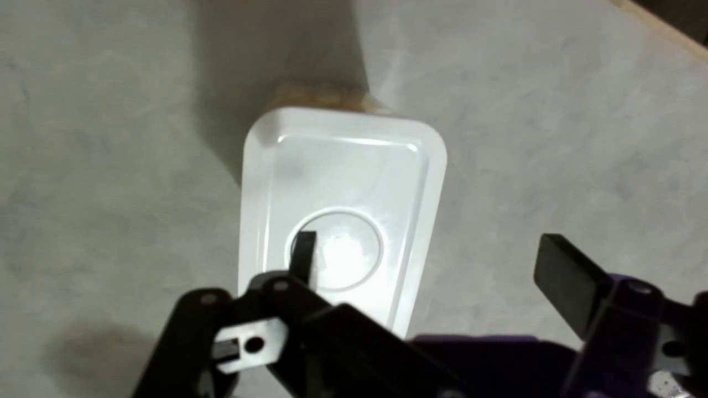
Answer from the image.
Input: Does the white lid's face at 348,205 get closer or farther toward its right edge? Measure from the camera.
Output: Farther
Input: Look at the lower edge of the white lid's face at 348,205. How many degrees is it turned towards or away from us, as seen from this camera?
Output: Away from us by 25°
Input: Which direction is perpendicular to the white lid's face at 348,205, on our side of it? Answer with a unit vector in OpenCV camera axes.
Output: (0.15, 0.40, -0.90)
